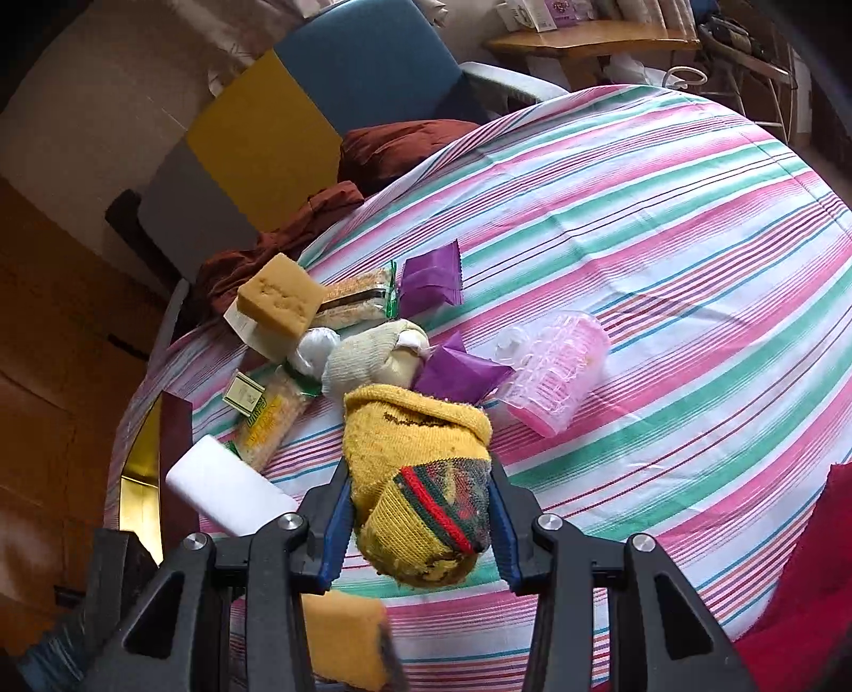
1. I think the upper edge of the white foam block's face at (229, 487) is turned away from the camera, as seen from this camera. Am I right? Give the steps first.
Normal (right, down, forward): (0.29, -0.55, -0.78)
Result: Yes
